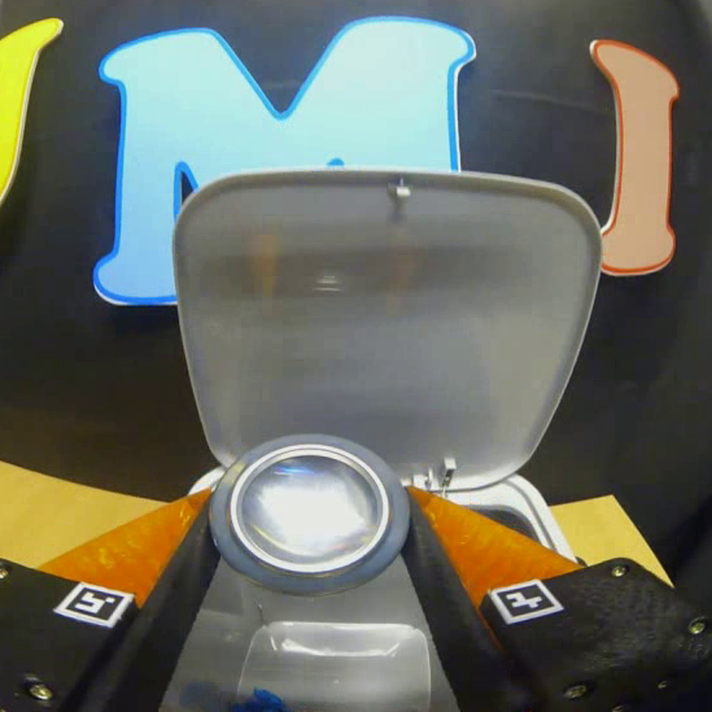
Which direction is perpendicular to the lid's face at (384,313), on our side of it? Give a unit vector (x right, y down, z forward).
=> [-0.01, 0.50, -0.87]
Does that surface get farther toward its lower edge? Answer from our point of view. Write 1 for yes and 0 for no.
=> 1
